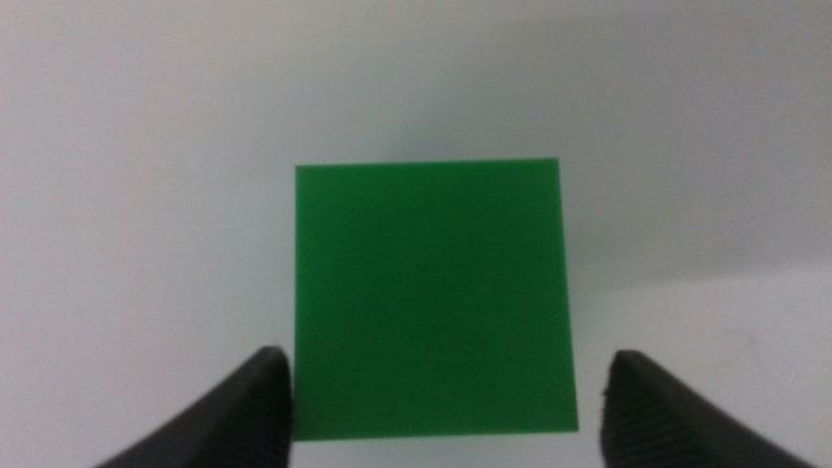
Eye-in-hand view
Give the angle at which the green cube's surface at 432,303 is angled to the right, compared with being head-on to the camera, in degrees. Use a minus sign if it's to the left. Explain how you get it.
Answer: Normal (right, down, forward): (0.01, -0.17, -0.99)
Result: 2
